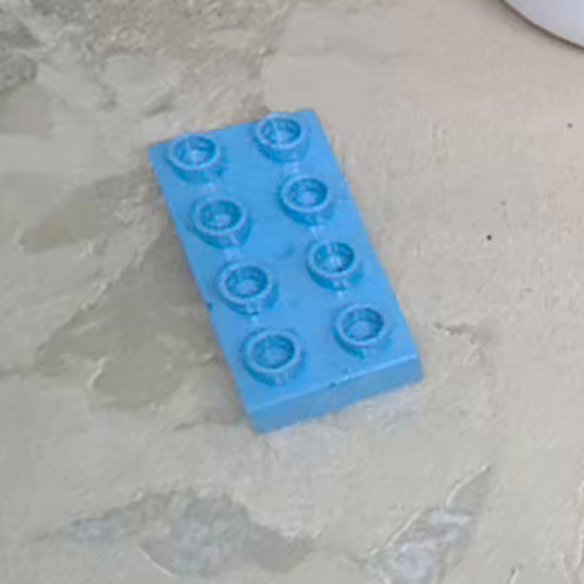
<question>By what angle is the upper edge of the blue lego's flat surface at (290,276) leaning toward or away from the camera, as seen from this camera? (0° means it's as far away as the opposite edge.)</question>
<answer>34° away</answer>
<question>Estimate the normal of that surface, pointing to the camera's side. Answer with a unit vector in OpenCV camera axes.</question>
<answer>x=-0.14, y=-0.55, z=-0.82</answer>
